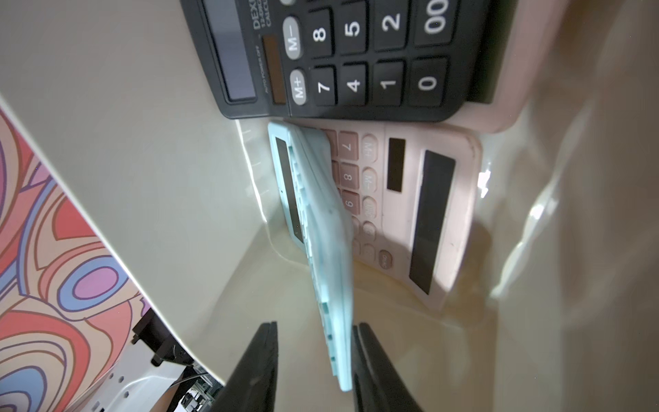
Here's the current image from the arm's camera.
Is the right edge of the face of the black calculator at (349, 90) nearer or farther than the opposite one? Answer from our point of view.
nearer
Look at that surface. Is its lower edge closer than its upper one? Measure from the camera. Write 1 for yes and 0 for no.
0
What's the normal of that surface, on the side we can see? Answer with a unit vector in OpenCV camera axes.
(-0.44, 0.52, -0.73)
